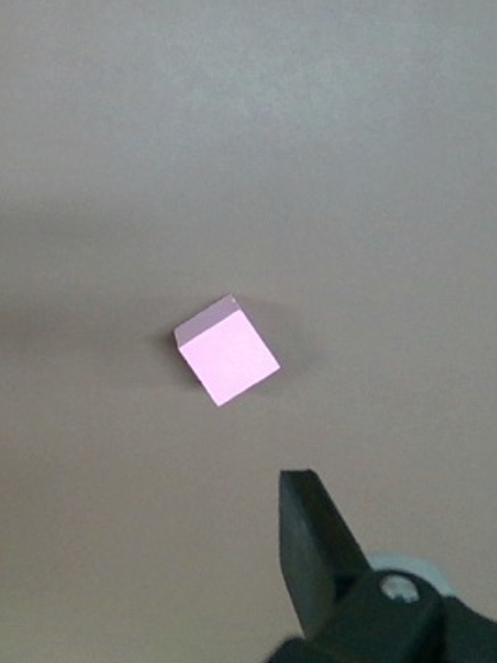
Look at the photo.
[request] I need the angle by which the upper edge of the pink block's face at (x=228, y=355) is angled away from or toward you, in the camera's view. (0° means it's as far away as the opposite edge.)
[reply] 17 deg toward
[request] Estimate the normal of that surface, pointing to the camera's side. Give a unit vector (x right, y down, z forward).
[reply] [0.13, 0.26, -0.96]
